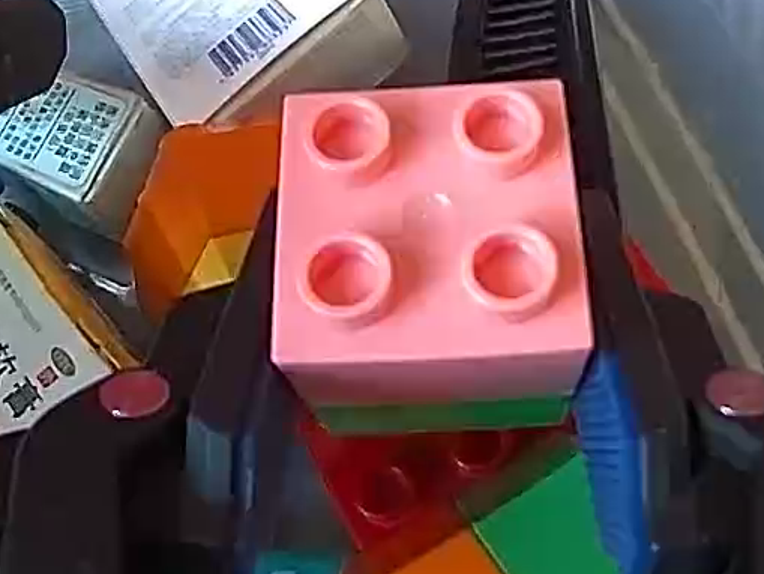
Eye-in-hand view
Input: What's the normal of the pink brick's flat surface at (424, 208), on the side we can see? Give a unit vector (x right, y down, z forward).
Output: (-0.05, -0.36, -0.93)
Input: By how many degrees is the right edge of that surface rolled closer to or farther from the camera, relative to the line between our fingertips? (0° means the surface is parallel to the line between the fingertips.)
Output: 0°
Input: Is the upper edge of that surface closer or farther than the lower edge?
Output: Farther
